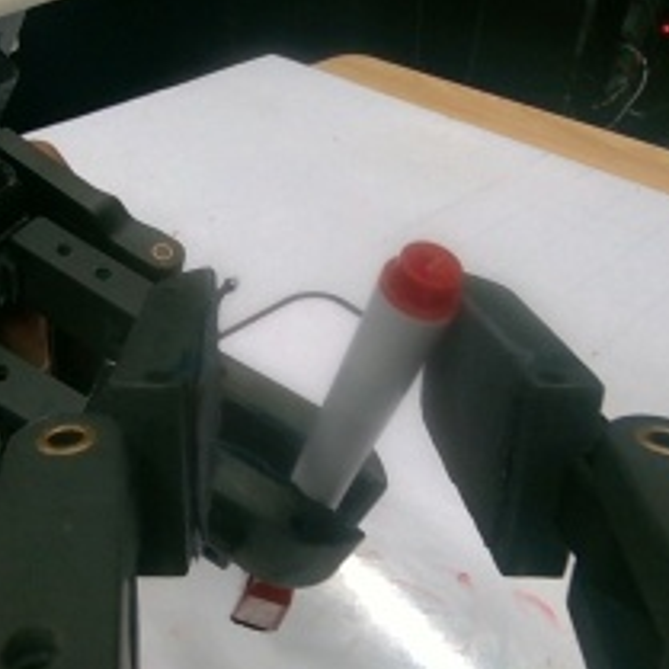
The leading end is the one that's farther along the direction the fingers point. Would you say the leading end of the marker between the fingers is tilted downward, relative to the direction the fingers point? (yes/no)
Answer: Yes
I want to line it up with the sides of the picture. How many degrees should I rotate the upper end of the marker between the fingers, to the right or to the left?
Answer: Turn it 30 degrees left
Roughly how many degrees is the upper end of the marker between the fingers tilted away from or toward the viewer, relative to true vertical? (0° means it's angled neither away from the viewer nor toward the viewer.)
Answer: 7 degrees away
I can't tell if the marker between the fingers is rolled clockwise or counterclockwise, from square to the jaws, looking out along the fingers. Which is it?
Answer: CW
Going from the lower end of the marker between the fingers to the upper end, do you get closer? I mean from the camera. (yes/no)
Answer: Yes
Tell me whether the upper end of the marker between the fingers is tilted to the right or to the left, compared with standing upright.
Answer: Right
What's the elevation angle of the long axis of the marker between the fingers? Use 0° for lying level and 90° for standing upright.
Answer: 68 degrees
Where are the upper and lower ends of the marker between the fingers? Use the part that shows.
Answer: (450, 250) and (308, 495)
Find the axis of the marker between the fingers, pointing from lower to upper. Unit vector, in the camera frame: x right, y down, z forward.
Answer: [0.39, -0.76, -0.53]
